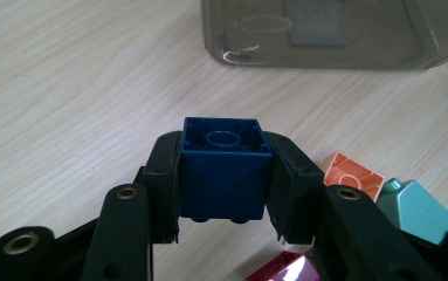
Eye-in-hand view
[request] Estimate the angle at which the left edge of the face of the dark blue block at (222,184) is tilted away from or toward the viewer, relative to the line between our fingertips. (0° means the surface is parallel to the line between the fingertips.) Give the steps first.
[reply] Normal (right, down, forward): [0.10, 0.31, -0.95]
Line between the fingertips: [1.00, 0.00, 0.09]
Result: 0°
